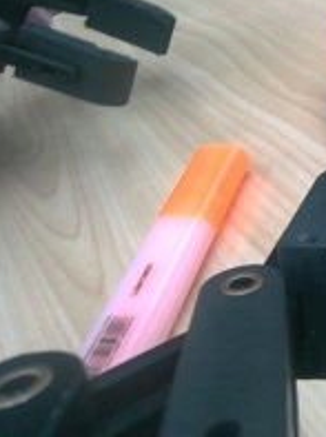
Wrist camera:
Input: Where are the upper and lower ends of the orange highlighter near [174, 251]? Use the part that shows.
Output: [232, 143] and [106, 378]
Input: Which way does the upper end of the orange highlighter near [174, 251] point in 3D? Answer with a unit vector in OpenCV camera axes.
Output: [0.40, -0.81, 0.42]
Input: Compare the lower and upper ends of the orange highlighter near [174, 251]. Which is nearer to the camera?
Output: Lower
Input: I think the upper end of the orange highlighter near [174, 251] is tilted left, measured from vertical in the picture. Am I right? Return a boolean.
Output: False
